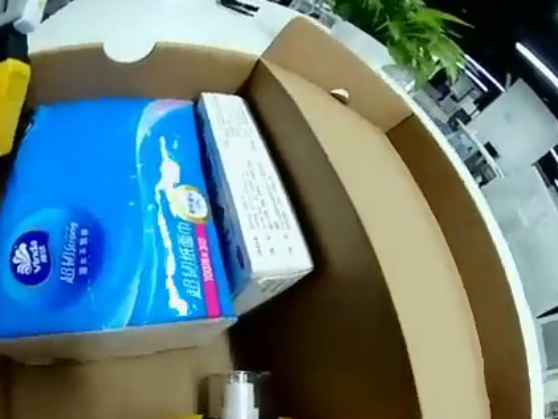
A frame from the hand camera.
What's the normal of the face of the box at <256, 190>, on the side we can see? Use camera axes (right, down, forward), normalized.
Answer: (0.40, -0.59, -0.70)
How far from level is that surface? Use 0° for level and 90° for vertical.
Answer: 2 degrees
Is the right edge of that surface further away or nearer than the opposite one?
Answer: Further away
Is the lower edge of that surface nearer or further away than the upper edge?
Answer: Nearer
